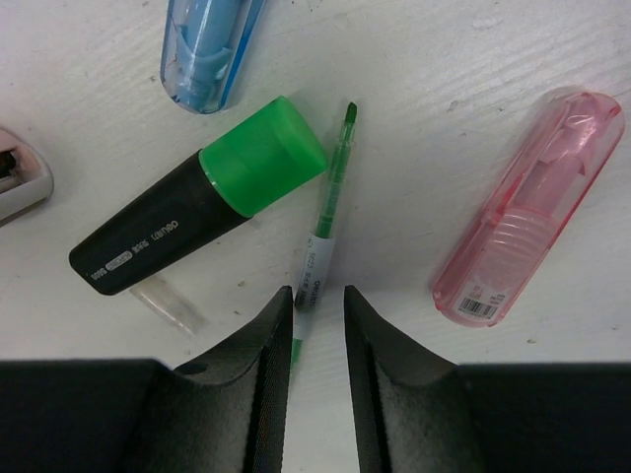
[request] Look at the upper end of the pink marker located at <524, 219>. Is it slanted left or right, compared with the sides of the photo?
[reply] Right
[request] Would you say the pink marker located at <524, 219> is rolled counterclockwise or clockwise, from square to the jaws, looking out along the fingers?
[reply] Clockwise
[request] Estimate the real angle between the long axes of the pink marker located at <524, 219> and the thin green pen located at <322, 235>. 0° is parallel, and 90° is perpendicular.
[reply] 9 degrees
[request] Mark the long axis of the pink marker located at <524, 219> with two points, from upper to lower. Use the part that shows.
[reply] <601, 93> and <459, 325>
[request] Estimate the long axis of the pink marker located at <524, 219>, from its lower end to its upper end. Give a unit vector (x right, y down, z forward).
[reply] [0.34, -0.86, -0.37]
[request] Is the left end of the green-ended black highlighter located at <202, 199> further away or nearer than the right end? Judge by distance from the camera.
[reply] Further away
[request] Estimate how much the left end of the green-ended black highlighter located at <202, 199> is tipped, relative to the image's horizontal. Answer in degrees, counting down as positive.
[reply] 35
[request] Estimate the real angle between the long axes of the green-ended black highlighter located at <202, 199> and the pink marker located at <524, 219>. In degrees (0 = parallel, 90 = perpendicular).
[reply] 36 degrees
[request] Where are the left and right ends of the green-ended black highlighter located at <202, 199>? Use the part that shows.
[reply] <86, 282> and <308, 125>
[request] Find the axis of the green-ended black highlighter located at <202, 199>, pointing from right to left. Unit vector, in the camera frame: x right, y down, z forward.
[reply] [-0.81, 0.46, 0.36]
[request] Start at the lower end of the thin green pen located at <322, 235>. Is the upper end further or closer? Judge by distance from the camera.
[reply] Closer
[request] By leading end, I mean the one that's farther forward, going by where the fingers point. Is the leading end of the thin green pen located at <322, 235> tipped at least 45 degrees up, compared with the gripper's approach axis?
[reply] Yes
